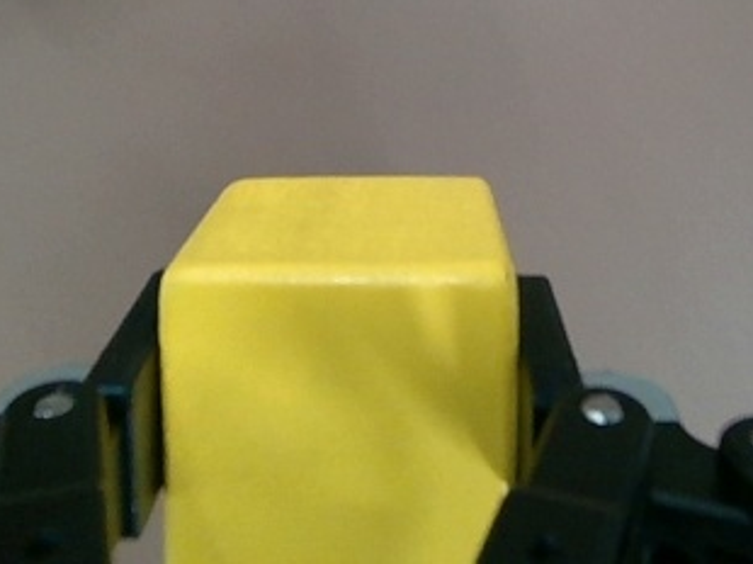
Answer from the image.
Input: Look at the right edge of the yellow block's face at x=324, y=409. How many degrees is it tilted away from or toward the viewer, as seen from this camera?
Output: 7 deg toward the viewer
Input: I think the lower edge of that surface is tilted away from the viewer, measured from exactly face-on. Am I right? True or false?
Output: true
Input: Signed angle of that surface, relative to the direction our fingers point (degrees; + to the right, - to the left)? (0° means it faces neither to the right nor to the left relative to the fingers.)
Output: -1
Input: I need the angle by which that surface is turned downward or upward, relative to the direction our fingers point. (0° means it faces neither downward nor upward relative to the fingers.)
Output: 4 deg upward
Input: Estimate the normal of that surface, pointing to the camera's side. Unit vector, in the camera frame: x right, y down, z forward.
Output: (-0.06, 0.34, -0.94)
